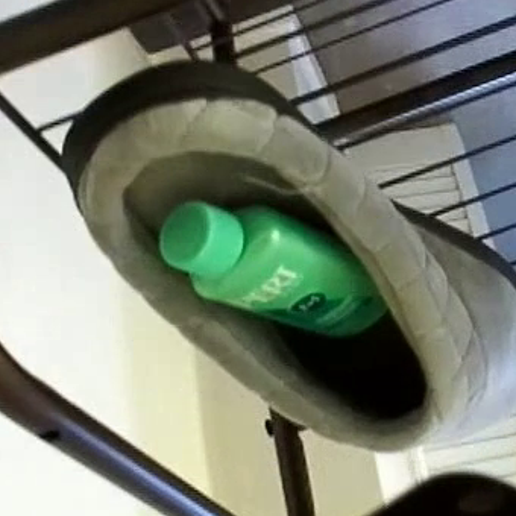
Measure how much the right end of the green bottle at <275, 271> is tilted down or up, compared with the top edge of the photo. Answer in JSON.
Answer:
{"direction": "down", "degrees": 23}
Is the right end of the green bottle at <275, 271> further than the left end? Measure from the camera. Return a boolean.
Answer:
true
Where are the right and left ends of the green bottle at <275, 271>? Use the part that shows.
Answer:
<383, 317> and <163, 223>
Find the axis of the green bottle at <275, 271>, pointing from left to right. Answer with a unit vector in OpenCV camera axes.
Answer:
[0.68, 0.30, 0.67]
